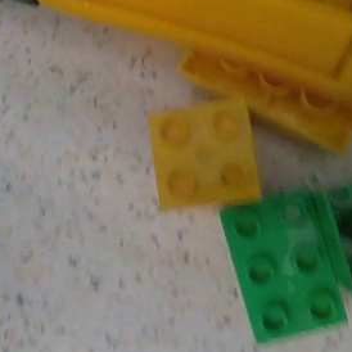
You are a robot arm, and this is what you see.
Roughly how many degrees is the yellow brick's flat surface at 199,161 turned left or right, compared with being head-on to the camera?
4 deg left
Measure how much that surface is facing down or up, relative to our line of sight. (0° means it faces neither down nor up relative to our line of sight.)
4 deg up
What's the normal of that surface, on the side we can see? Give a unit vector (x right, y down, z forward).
x=-0.12, y=-0.05, z=-0.99
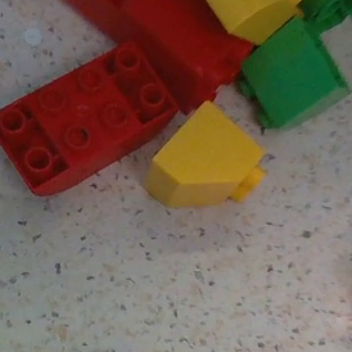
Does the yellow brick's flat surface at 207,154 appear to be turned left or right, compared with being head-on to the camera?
right
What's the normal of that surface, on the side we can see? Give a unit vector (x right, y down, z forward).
x=0.16, y=-0.31, z=-0.94
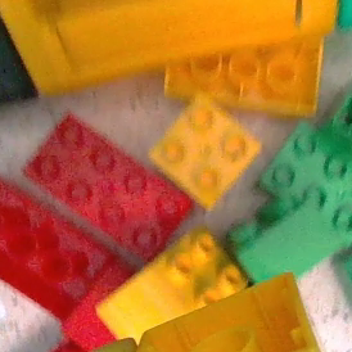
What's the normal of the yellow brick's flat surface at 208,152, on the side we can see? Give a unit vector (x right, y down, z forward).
x=-0.05, y=-0.09, z=-0.99
